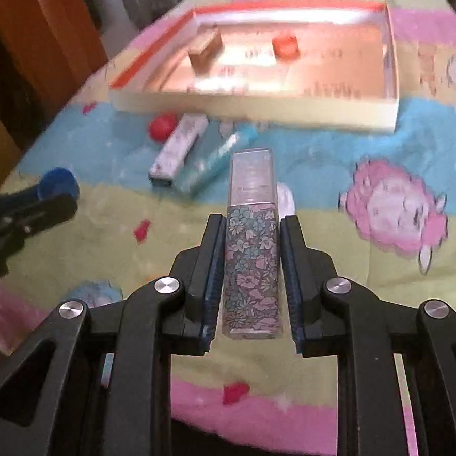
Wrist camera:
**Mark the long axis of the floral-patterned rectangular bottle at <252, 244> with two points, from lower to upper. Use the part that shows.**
<250, 338> and <254, 148>

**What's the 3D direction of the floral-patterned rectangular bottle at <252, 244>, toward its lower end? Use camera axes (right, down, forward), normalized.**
[-0.06, 0.93, -0.37]

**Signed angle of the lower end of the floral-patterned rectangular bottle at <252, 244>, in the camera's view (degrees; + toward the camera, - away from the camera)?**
21

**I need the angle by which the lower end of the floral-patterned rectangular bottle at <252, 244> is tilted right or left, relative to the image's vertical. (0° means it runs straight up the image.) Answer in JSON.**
{"direction": "left", "degrees": 1}

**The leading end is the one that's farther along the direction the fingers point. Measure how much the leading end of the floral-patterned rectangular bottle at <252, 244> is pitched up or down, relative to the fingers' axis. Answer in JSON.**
{"direction": "up", "degrees": 38}

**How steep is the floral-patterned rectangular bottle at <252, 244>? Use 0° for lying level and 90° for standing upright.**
9 degrees

